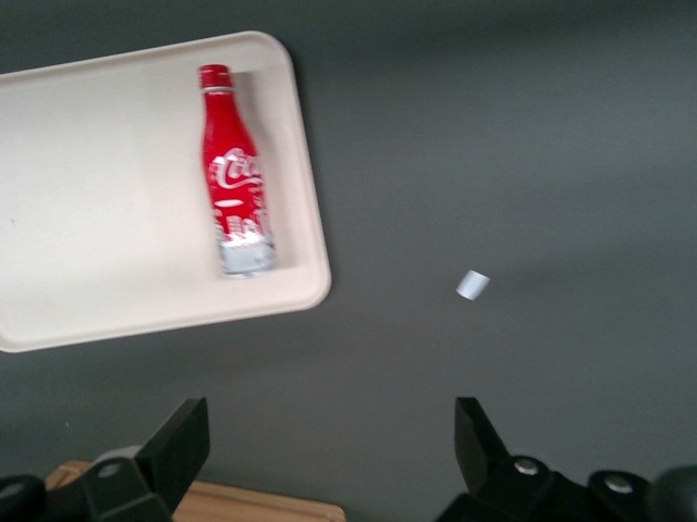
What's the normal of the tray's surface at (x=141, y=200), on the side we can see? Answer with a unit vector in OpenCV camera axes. (0.00, 0.24, -0.97)
